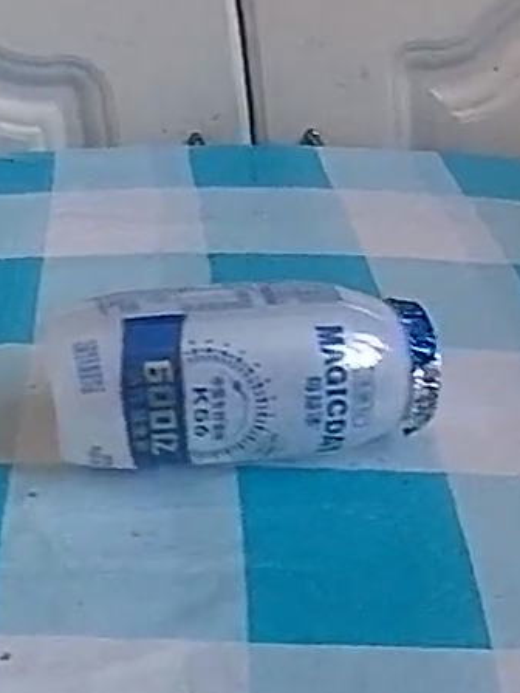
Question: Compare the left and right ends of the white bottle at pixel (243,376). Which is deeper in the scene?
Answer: Right

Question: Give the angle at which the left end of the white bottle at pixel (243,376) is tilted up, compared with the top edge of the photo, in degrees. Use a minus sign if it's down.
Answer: -2

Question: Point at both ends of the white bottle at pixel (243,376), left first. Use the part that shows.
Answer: (43,385) and (439,373)

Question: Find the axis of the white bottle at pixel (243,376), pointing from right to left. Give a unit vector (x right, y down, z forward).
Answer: [-0.97, 0.05, -0.24]

